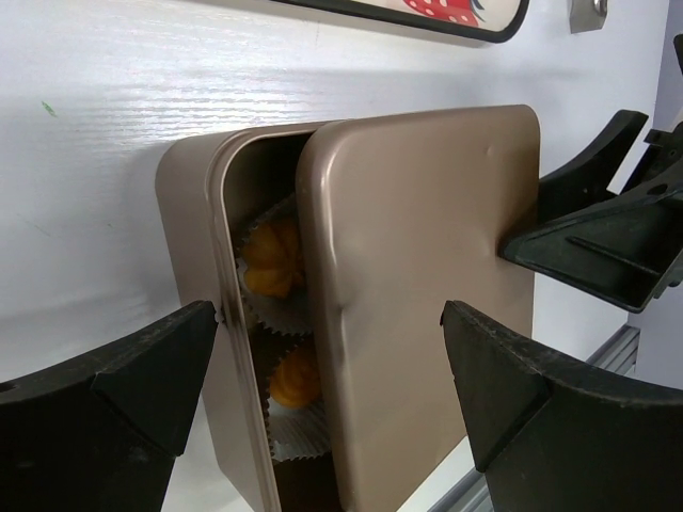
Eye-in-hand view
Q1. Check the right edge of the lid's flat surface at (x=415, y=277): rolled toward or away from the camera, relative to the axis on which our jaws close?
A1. away from the camera

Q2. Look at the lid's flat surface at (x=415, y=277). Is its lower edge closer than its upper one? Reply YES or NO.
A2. NO

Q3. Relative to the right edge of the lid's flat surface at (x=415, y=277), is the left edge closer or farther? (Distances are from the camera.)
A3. closer

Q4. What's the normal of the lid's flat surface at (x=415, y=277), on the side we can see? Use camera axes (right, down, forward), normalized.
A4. (0.67, 0.13, -0.73)

